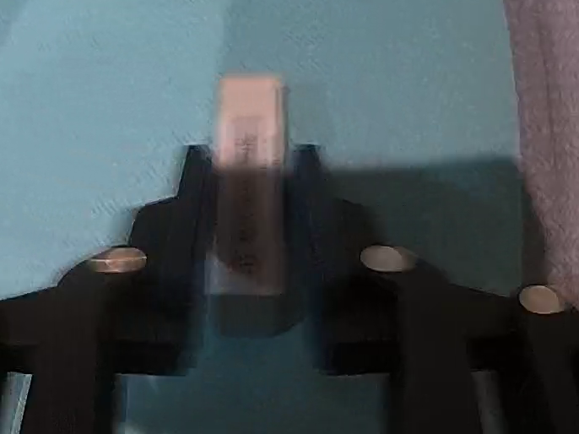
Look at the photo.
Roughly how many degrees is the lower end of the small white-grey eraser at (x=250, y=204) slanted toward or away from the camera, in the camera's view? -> toward by 7°
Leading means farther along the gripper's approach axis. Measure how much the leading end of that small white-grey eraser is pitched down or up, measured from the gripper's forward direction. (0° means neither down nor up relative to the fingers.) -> up by 49°
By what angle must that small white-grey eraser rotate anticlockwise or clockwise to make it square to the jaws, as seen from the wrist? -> 0°
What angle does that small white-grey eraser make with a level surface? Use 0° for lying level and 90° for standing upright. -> 2°
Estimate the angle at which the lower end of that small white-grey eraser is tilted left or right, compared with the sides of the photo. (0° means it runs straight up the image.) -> 0°
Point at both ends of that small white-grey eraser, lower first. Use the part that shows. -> (x=250, y=332) and (x=250, y=74)
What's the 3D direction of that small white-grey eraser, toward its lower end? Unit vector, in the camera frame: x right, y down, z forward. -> x=0.02, y=1.00, z=-0.09
